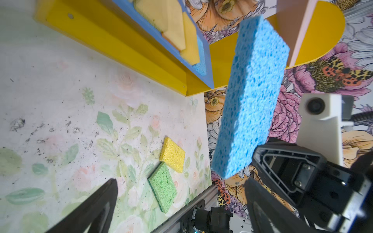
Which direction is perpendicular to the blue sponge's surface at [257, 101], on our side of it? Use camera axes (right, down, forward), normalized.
x=0.60, y=0.23, z=-0.77

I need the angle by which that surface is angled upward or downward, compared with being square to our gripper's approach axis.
up by 12°

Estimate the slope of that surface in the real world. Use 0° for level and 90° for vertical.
32°

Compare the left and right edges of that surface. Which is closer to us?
left

